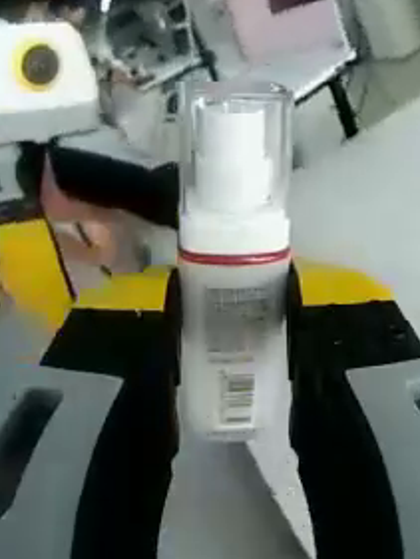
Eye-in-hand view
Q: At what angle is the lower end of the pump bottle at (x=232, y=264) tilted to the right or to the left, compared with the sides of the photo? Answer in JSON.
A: {"direction": "left", "degrees": 2}
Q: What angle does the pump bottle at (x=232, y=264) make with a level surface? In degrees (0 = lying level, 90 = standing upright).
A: 66°.
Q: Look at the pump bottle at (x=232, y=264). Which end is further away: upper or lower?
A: Lower.
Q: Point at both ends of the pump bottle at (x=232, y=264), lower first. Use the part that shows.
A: (x=225, y=442) and (x=237, y=83)
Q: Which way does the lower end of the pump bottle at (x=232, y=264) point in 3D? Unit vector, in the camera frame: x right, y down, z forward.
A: [-0.01, 0.86, 0.50]
